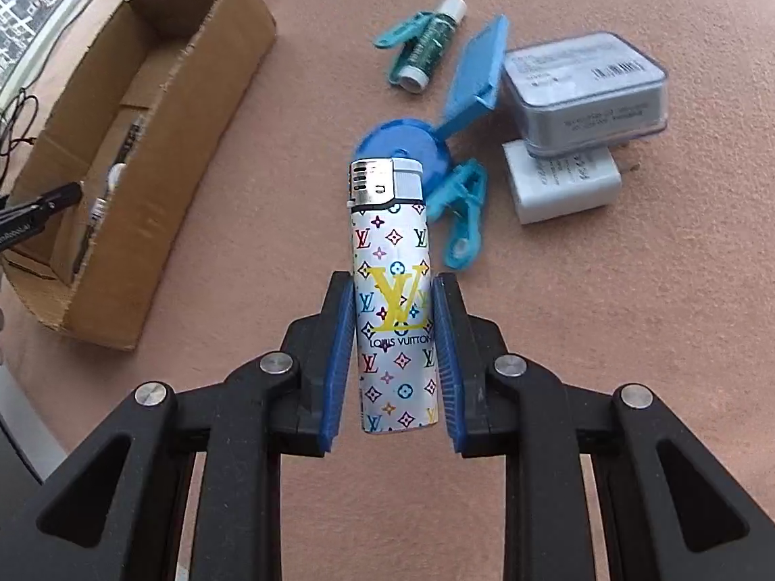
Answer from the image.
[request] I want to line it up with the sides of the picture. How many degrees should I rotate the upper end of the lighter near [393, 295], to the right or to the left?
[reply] Turn it right by 5°
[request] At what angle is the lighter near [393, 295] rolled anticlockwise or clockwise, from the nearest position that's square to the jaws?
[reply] Anticlockwise by 6°
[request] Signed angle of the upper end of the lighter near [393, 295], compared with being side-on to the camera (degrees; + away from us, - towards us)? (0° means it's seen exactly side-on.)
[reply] 0
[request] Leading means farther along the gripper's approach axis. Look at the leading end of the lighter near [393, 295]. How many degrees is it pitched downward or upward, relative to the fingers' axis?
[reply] Up by 59°
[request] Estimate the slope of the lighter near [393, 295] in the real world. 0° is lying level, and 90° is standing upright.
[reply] 12°
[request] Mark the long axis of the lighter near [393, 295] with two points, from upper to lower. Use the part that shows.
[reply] [381, 157] and [406, 430]
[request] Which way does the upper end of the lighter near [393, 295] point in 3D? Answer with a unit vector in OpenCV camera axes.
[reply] x=-0.09, y=-1.00, z=0.01
